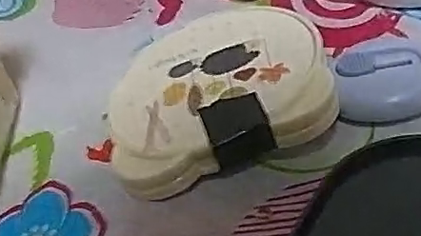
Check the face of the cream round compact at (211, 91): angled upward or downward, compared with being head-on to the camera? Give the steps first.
Normal (right, down, forward): x=-0.33, y=-0.72, z=-0.61
Result: Up.

